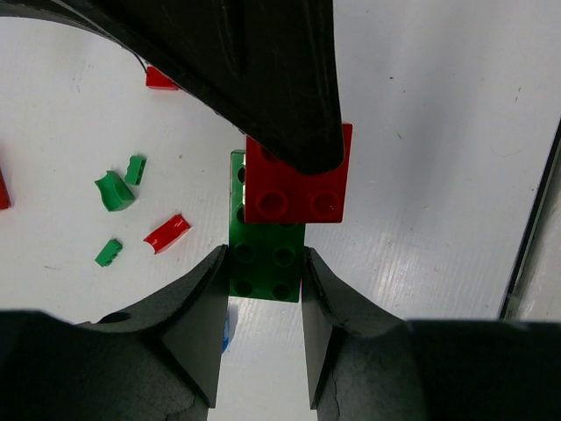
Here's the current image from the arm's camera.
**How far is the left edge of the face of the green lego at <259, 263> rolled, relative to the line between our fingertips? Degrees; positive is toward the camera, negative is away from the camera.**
-4

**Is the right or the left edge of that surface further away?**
left

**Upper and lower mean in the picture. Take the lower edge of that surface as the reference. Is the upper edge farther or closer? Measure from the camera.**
closer

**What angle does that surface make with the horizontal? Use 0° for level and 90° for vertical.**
9°

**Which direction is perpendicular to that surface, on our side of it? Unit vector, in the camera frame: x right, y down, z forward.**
x=-0.08, y=0.23, z=-0.97

